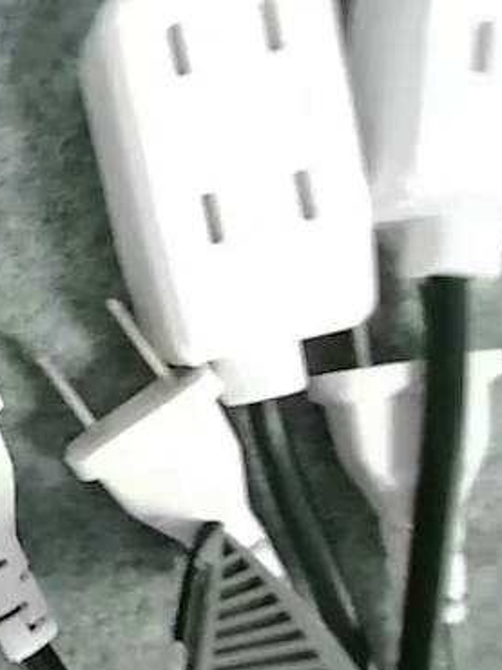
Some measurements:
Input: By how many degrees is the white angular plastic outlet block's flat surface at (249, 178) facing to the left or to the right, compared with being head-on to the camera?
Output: 19° to the right
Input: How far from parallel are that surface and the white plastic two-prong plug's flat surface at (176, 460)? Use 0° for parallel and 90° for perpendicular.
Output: 10°
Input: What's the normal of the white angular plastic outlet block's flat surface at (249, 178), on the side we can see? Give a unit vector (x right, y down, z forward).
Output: [0.32, 0.07, -0.94]
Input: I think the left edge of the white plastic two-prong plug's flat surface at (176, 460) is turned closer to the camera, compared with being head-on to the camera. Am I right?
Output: yep
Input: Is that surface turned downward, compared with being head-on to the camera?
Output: yep
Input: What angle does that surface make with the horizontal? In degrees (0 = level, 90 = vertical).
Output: 13°
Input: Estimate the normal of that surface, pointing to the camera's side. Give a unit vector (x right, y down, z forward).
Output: [0.44, 0.18, -0.88]
